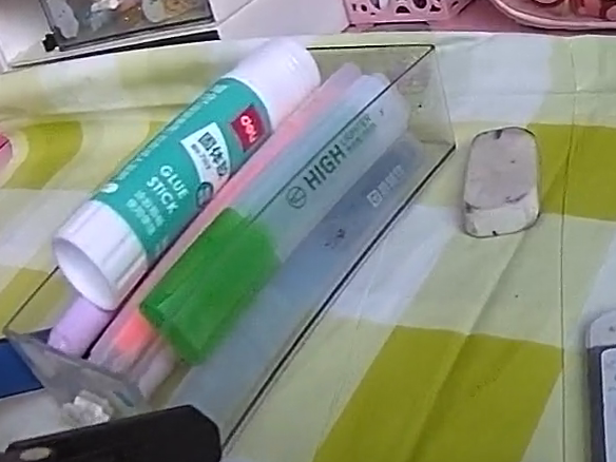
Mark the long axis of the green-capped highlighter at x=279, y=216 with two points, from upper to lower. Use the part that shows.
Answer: x=404, y=99 and x=163, y=341
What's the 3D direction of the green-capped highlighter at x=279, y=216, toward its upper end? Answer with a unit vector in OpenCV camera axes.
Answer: x=0.61, y=-0.60, z=0.52
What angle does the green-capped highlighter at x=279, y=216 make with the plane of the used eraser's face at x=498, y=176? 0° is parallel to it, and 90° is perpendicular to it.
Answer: 2 degrees
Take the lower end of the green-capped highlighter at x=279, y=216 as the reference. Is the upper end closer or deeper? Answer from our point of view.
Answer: deeper
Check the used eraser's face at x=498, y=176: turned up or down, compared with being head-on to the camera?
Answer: up
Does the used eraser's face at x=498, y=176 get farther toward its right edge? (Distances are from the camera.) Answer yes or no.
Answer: no
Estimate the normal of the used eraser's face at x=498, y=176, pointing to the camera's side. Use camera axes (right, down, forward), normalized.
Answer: x=-0.38, y=-0.77, z=-0.51
